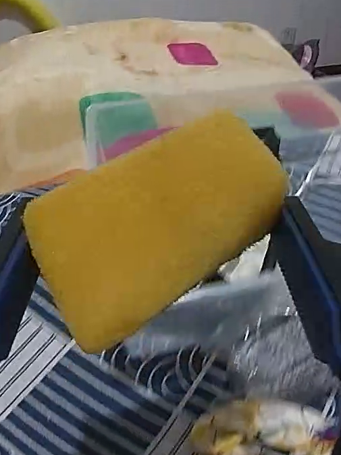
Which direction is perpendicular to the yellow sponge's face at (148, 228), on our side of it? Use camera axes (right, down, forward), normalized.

(0.06, -0.26, -0.96)

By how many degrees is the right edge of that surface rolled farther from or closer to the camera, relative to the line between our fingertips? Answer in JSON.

{"direction": "farther", "degrees": 1}

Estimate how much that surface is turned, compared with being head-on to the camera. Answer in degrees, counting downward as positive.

-15

